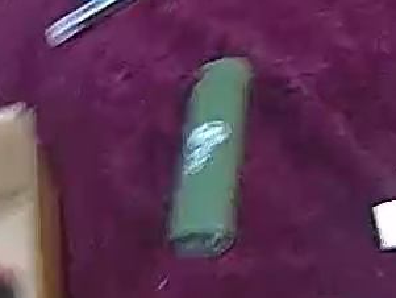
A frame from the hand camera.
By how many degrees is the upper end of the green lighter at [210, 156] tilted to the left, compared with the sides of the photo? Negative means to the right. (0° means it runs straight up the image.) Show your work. Ends: upper [225, 56]; lower [199, 255]
Result: -7
